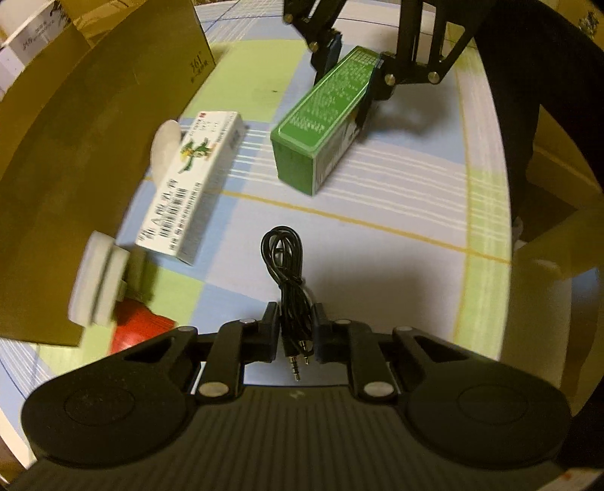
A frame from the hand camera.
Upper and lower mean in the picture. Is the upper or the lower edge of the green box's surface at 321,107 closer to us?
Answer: Lower
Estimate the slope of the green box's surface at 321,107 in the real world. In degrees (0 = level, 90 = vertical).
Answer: 7°
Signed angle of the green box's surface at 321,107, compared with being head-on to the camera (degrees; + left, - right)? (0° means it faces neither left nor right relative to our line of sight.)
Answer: 0
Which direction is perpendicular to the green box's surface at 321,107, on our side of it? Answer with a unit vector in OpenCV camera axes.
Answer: (-0.05, -0.21, -0.98)
